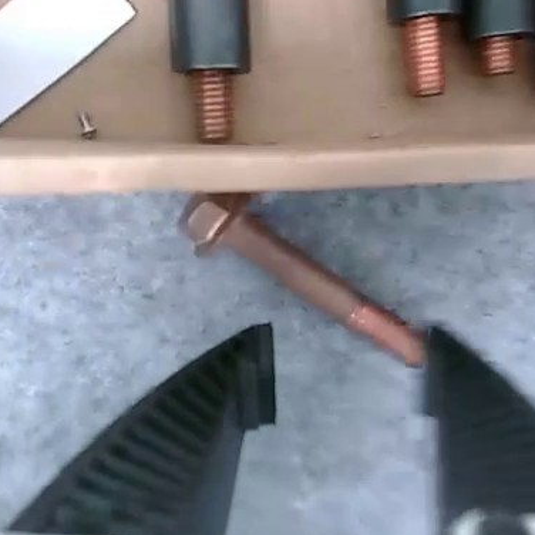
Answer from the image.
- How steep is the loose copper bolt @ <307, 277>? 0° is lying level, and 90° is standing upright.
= 4°
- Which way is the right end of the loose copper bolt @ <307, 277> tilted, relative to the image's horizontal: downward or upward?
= down
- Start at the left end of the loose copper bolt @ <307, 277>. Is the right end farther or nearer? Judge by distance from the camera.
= farther
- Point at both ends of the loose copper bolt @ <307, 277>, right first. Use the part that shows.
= <425, 357> and <190, 197>
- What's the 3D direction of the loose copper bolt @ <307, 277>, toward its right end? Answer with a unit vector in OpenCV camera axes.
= x=0.79, y=0.53, z=0.32
